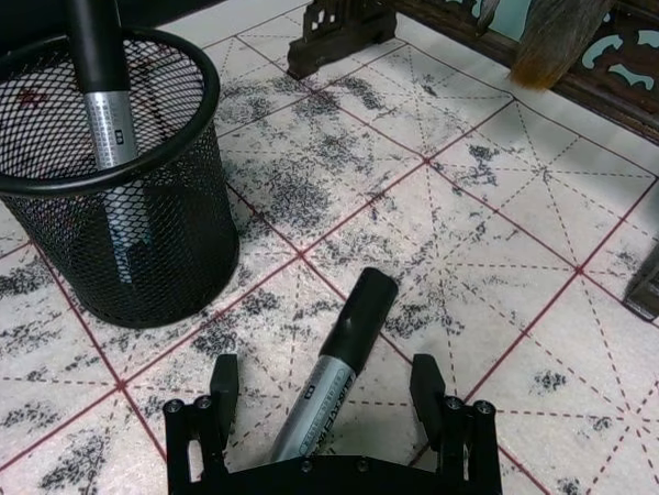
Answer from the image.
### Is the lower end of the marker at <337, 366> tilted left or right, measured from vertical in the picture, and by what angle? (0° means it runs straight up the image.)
26° left

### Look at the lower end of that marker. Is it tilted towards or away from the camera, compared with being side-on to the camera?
towards the camera

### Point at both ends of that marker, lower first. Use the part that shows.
<287, 471> and <381, 272>

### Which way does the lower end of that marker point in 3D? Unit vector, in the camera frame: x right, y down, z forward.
[-0.43, 0.75, -0.50]

